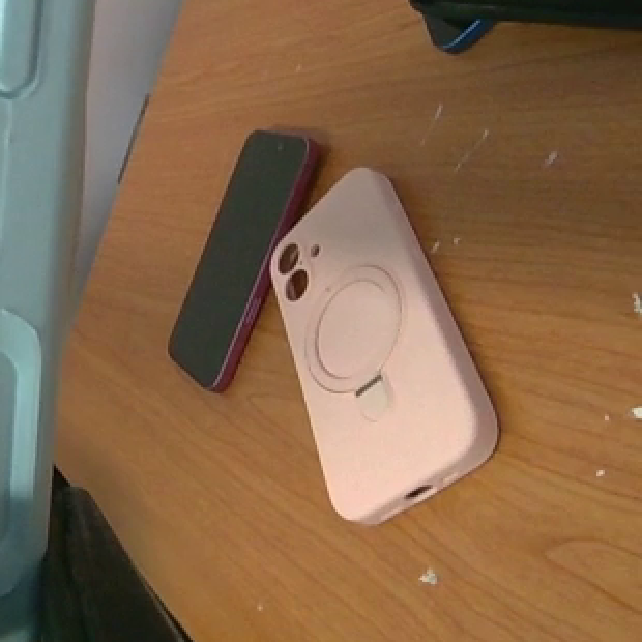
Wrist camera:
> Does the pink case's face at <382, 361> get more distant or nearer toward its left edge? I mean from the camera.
more distant
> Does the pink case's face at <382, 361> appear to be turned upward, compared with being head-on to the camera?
yes
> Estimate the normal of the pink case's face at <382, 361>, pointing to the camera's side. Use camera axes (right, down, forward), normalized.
[-0.75, -0.27, -0.60]
